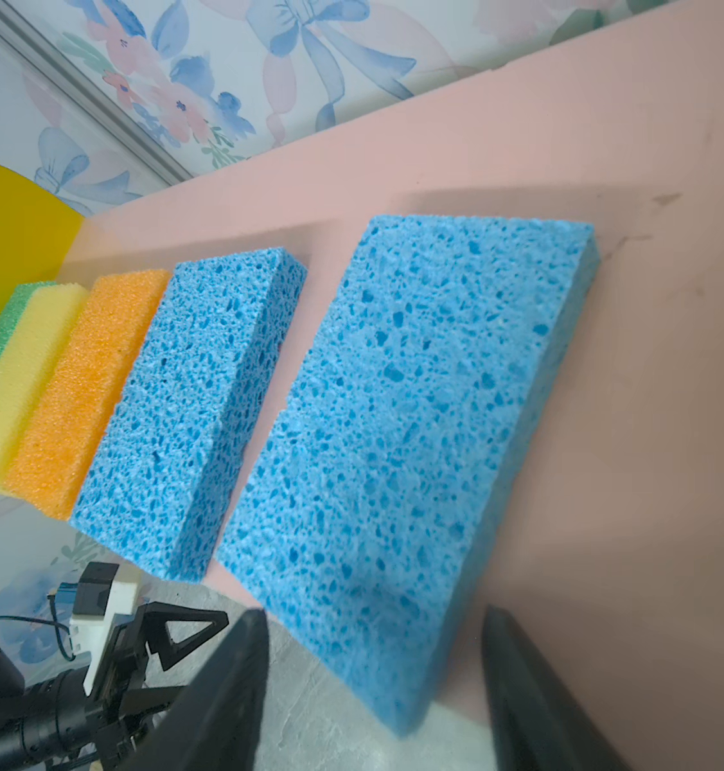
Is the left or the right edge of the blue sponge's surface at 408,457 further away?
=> the left edge
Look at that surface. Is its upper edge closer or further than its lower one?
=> further
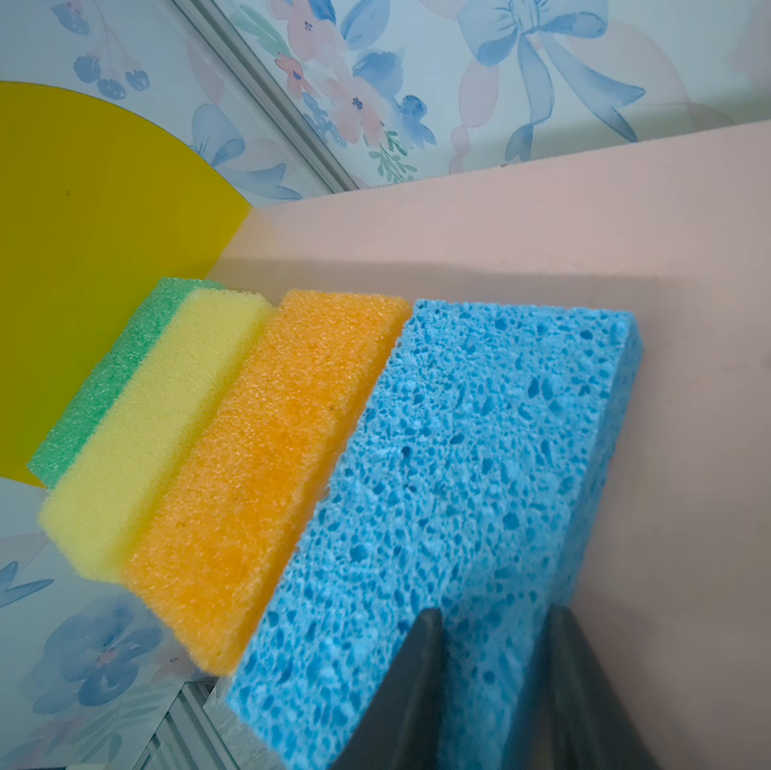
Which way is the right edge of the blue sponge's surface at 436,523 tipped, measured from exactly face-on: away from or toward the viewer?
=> toward the viewer
